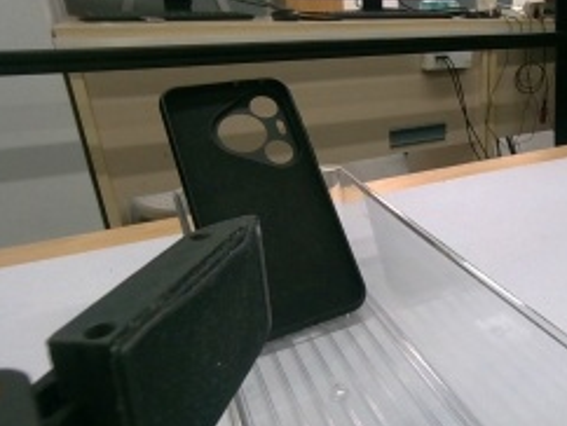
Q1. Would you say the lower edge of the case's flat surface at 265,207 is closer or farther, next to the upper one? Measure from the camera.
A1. closer

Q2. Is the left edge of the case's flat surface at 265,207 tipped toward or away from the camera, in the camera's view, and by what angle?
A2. toward by 4 deg

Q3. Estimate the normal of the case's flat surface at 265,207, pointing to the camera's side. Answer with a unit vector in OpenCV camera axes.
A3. [0.09, -0.42, -0.90]

